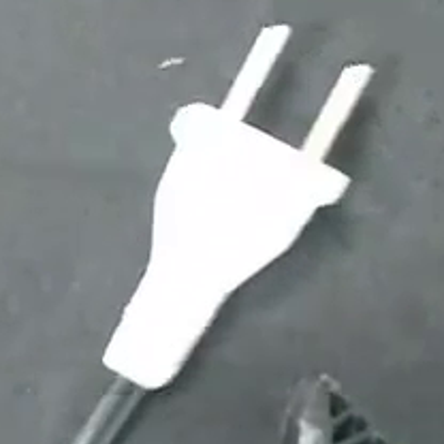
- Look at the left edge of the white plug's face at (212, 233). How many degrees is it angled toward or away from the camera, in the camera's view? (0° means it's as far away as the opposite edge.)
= 1 deg away
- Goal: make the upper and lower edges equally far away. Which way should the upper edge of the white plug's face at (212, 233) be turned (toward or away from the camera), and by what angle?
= turn it 3 deg toward the camera
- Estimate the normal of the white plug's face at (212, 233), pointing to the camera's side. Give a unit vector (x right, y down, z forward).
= (-0.01, -0.06, -1.00)
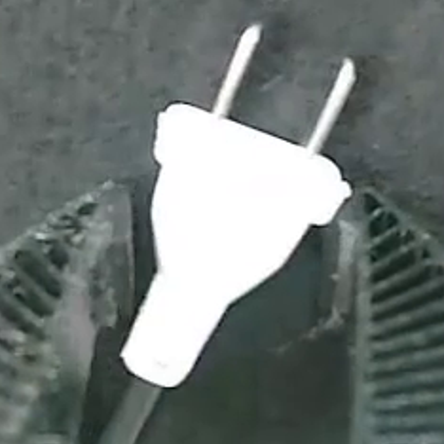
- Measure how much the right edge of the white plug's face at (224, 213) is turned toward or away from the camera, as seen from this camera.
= 1 deg away
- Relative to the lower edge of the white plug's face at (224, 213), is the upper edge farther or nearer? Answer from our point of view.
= nearer
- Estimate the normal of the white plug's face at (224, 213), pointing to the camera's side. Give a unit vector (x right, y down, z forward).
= (0.02, 0.25, -0.97)
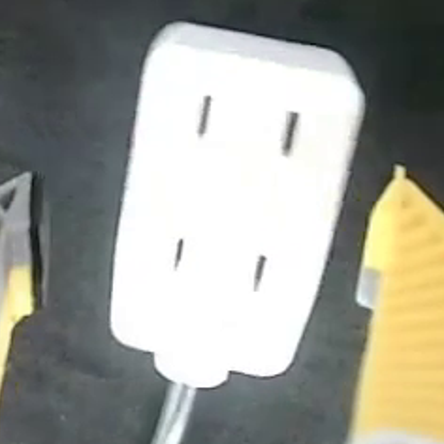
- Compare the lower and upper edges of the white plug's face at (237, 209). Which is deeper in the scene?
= lower
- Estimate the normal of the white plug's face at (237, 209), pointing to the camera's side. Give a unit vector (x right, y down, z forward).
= (-0.04, 0.42, -0.91)
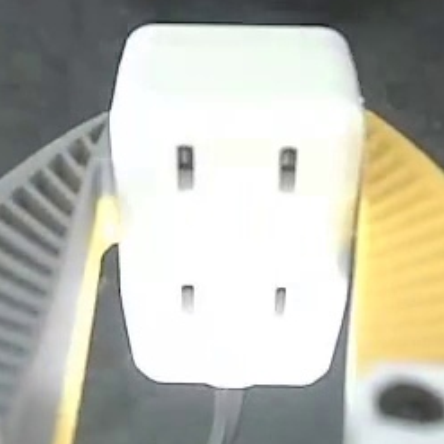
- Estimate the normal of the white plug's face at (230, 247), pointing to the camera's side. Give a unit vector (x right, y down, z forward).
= (-0.02, 0.69, -0.72)
